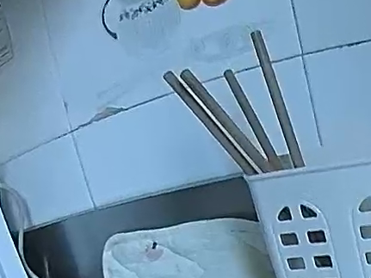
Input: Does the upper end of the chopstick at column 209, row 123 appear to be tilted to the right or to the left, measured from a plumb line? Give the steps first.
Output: Ends: upper column 165, row 72; lower column 254, row 174
Axis, lower to upper (right, down, forward): [-0.66, -0.72, -0.23]
Up: [-0.29, -0.95, -0.07]
Result: to the left
